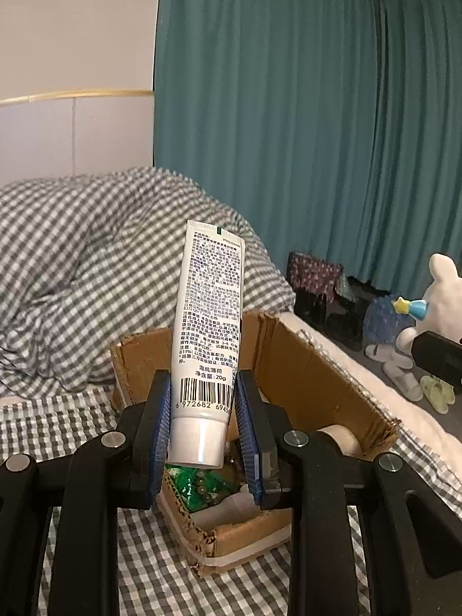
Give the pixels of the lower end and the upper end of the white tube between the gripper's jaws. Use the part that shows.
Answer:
(195, 466) and (215, 222)
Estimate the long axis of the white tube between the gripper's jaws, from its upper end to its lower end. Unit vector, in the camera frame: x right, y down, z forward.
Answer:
[-0.04, 0.88, -0.48]
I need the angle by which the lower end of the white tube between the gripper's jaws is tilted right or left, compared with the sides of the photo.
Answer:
left by 5 degrees
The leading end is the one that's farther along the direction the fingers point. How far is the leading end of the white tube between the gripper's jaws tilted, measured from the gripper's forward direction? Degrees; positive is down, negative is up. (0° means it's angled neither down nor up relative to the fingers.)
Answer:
-45
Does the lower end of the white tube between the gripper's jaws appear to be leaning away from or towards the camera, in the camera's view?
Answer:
towards the camera
